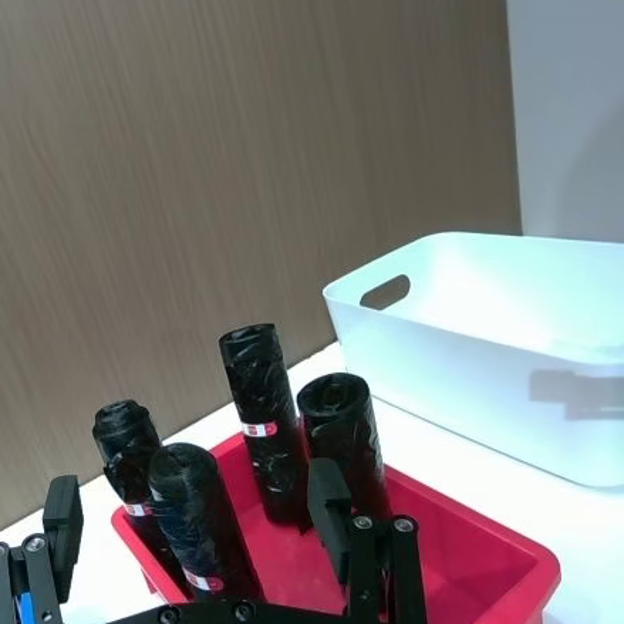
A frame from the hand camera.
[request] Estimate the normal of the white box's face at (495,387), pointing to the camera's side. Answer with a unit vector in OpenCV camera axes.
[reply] x=-0.75, y=0.45, z=-0.49
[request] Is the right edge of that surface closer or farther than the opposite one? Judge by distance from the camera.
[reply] Closer.
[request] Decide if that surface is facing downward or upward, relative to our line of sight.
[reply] Downward.
